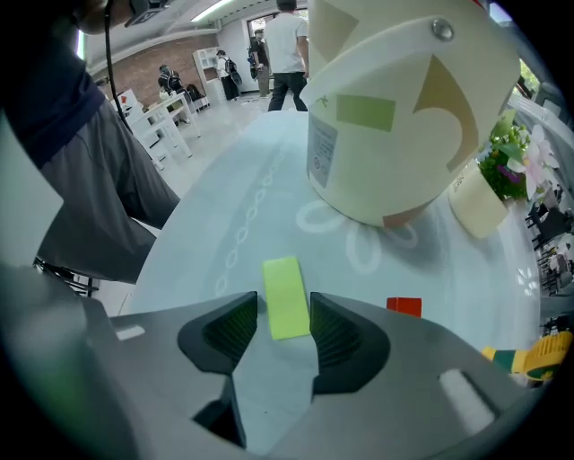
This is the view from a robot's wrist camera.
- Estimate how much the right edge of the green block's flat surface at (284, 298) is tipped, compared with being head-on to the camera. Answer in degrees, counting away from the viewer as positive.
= -3
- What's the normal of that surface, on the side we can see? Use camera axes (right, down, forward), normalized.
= x=-0.04, y=-0.40, z=-0.92
